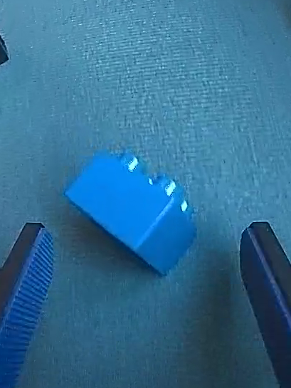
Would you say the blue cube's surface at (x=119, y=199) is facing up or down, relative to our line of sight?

Up

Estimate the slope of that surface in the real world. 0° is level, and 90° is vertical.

5 deg

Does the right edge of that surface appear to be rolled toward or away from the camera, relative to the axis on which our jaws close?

Toward

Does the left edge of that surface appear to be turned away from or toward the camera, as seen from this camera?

Away

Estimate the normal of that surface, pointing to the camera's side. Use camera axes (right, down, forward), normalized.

[-0.25, -0.43, -0.87]

